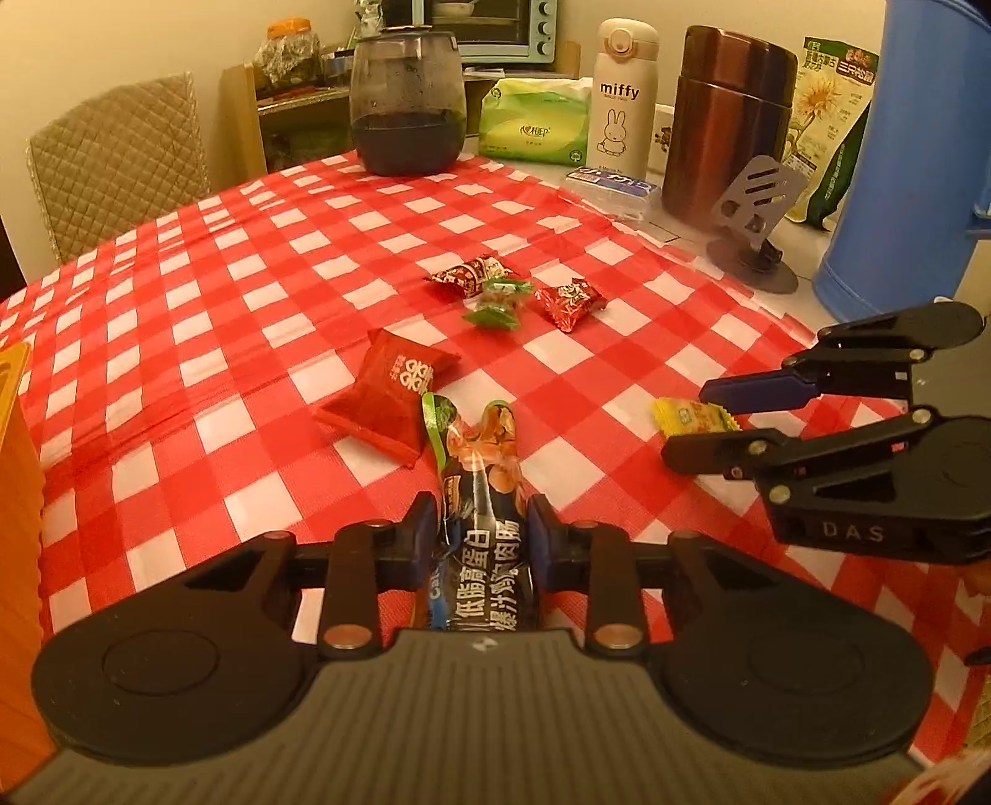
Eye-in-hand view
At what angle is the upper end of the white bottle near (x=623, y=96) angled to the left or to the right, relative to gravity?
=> to the left by 2°
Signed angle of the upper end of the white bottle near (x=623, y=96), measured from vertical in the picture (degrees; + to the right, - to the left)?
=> 5
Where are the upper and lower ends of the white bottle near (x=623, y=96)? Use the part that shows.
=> (x=628, y=19) and (x=615, y=174)
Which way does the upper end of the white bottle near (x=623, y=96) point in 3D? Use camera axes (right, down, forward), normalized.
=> [0.01, -0.69, -0.72]
